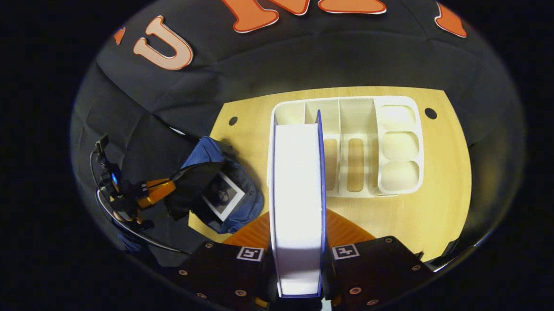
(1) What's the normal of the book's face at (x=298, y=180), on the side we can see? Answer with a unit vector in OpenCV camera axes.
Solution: x=-0.22, y=-0.26, z=-0.94
